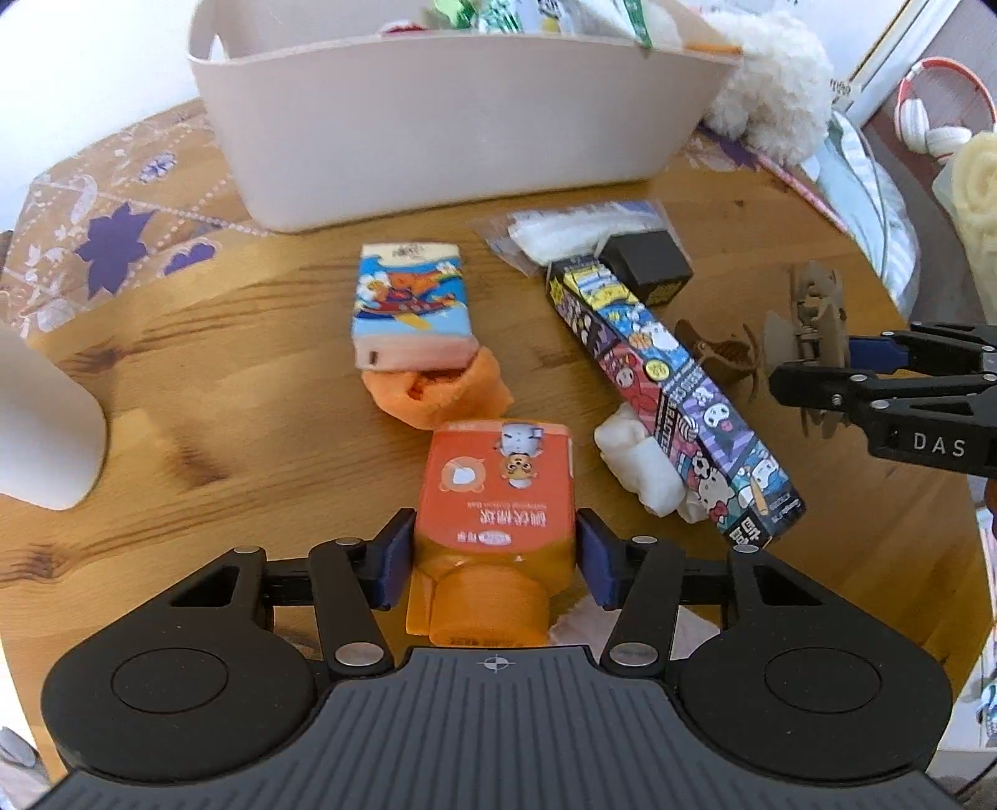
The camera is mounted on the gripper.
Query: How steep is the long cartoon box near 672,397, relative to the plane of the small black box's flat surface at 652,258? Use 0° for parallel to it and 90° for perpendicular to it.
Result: 15°
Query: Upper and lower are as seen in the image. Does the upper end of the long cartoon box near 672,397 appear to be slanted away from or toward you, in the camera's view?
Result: away
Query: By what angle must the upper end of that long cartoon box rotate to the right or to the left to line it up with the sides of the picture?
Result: turn it 38° right
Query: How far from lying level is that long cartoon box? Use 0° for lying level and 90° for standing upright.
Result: 17°
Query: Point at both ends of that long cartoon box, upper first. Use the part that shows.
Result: 557,263 and 775,540
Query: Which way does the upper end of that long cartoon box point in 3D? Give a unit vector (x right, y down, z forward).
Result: (-0.46, -0.74, 0.49)
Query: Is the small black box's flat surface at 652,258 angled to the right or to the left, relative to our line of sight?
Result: right
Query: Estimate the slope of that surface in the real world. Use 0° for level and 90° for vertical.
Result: 7°
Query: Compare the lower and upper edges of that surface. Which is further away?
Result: upper
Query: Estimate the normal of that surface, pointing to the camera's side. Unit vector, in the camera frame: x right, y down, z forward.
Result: (0.20, -0.36, -0.91)
